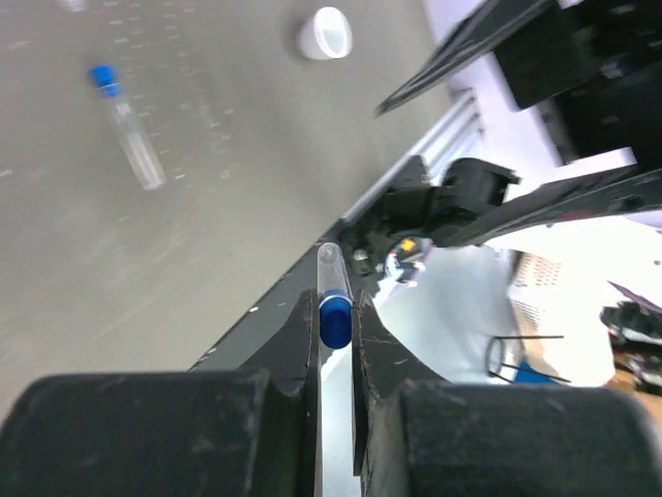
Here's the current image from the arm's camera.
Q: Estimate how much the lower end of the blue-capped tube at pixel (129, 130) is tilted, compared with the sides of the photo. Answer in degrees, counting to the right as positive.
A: 25
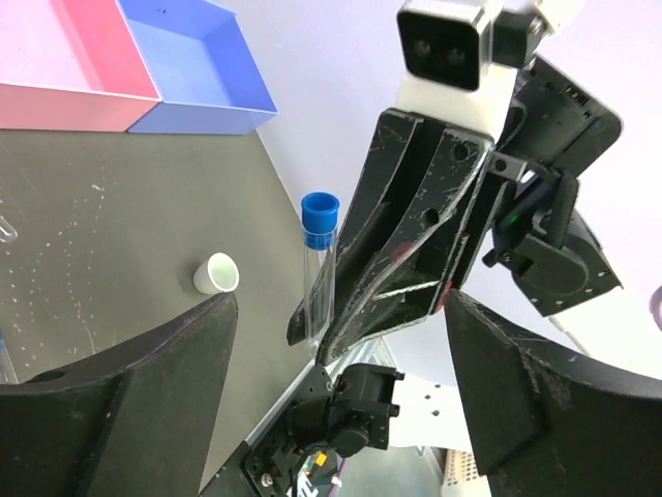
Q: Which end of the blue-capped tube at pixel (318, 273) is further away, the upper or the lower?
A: lower
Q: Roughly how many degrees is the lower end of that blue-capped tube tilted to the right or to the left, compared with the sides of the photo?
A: left by 2 deg
